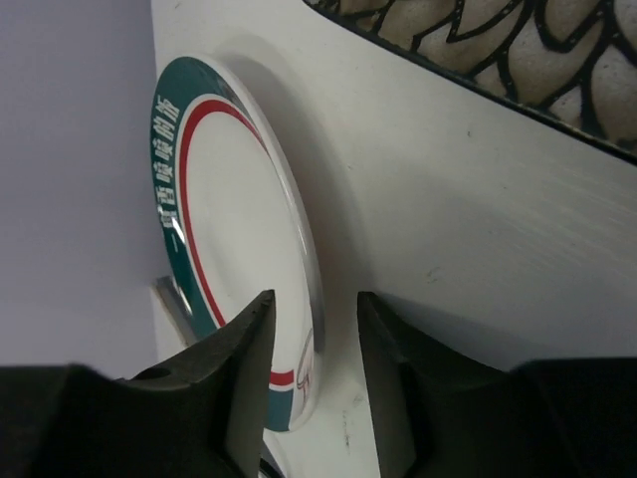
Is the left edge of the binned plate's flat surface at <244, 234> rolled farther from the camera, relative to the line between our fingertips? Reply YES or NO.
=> YES
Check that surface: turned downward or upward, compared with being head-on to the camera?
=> down
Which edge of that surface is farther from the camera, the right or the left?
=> left
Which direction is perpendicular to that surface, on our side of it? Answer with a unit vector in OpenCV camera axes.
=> (-0.79, 0.25, -0.55)
